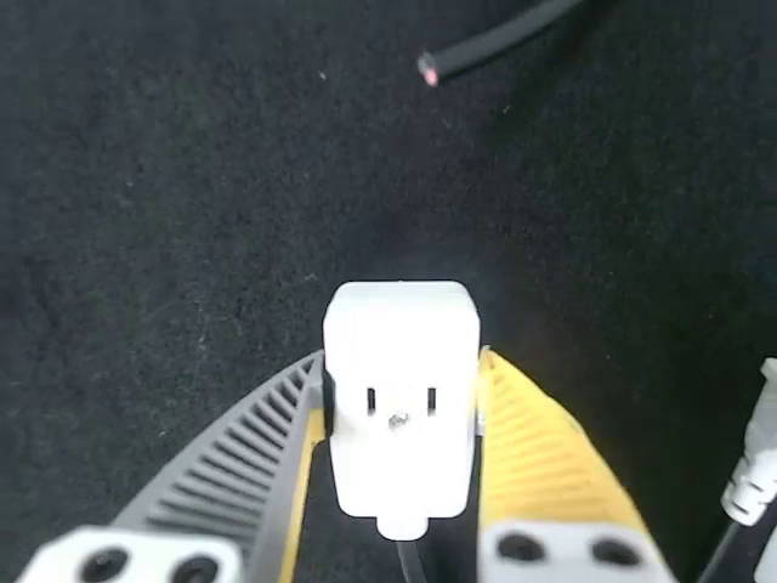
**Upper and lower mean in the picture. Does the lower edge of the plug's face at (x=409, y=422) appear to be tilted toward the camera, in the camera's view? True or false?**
False

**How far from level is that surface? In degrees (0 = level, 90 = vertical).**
7 deg

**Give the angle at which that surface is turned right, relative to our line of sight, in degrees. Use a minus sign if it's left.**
-2

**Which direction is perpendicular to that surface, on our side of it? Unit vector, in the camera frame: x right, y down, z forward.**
(-0.06, 0.27, -0.96)

